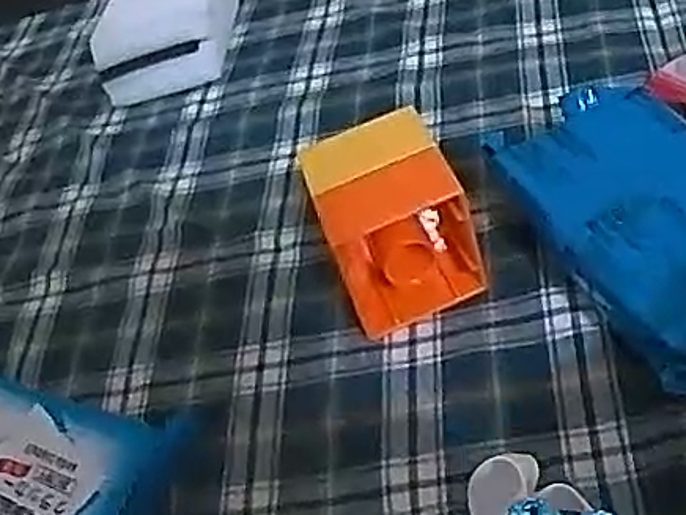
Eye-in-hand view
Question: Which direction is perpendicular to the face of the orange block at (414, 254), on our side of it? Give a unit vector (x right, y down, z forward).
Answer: (0.25, 0.57, -0.79)

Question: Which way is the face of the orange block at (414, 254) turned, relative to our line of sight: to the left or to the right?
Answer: To the right.

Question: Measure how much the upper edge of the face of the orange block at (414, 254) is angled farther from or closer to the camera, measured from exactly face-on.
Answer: 36° closer to the camera.

